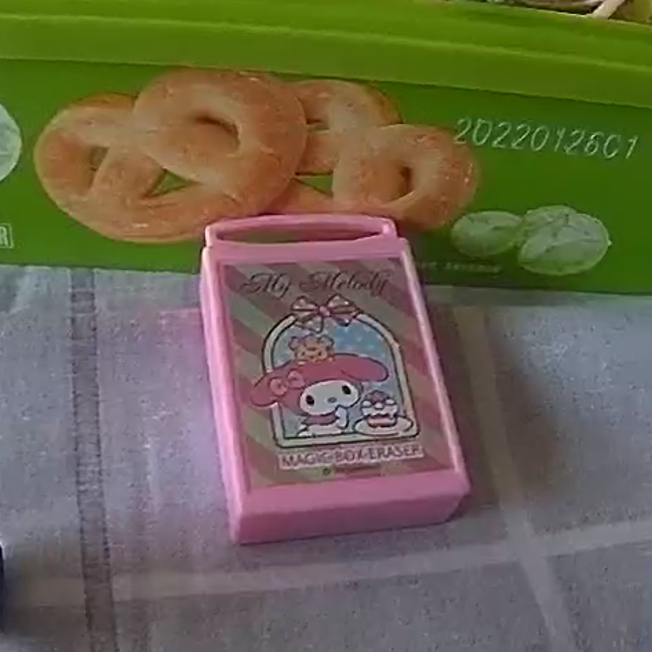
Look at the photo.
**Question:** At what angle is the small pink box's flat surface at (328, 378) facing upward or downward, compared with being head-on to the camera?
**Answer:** 30° upward

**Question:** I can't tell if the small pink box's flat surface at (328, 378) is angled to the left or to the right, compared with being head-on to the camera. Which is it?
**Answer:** to the right

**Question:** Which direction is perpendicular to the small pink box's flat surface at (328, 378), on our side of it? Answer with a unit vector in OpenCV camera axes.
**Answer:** (0.15, -0.53, -0.83)

